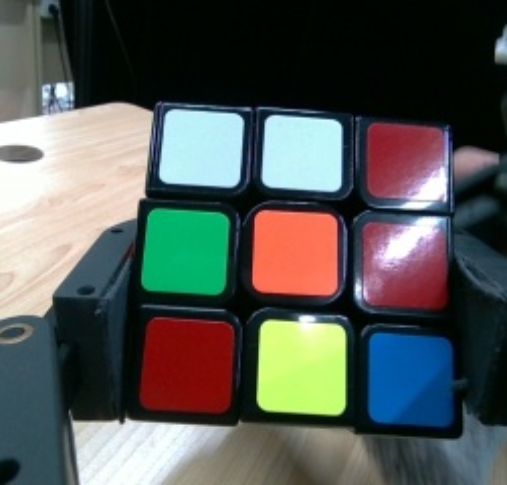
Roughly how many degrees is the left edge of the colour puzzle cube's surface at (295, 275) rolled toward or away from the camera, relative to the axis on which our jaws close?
away by 2°

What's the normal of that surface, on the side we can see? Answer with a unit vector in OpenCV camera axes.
(0.01, -0.21, -0.98)

